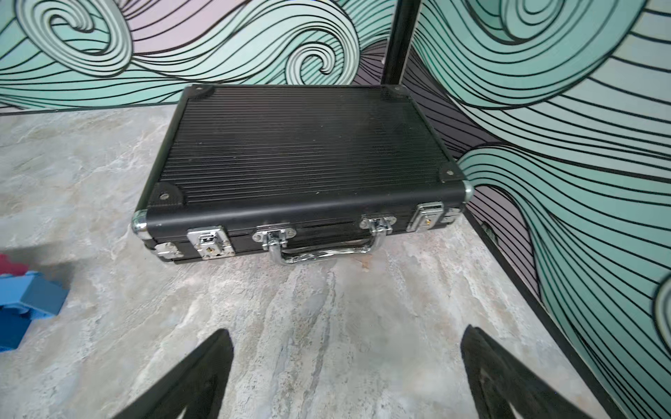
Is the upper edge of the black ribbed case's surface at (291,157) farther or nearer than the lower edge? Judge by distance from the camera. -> farther
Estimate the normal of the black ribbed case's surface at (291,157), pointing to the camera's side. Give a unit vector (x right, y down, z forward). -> (0.10, -0.62, -0.78)
